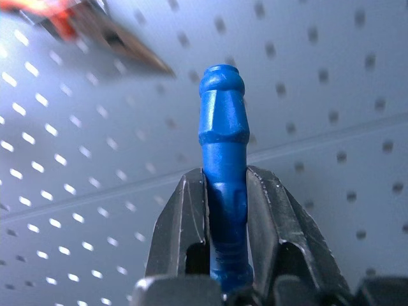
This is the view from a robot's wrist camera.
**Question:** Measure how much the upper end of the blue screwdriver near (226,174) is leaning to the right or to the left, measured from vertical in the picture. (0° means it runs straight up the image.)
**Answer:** Left by 2°.

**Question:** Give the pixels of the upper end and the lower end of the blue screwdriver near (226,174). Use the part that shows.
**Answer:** (221,64) and (231,292)

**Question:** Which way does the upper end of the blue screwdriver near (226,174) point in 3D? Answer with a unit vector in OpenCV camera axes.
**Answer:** (-0.04, -0.99, 0.10)

